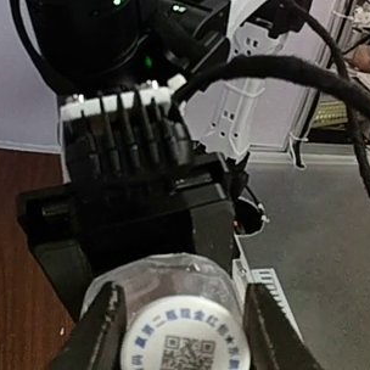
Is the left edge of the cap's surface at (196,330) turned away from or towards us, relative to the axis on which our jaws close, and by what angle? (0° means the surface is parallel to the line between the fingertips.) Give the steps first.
Normal (right, down, forward): x=0.20, y=-0.18, z=-0.96
Line between the fingertips: x=1.00, y=0.00, z=0.00
Result: 11° towards

